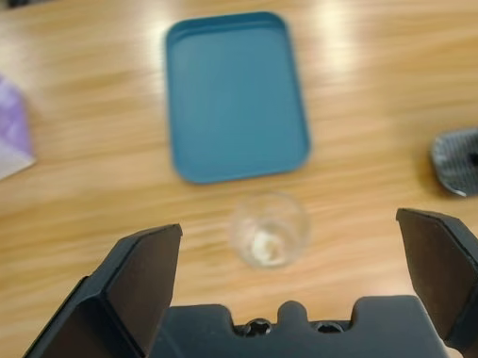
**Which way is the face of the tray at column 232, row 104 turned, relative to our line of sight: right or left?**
Left

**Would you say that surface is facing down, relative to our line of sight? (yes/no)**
No

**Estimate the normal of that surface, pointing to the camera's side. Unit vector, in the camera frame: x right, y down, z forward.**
x=-0.14, y=-0.41, z=-0.90

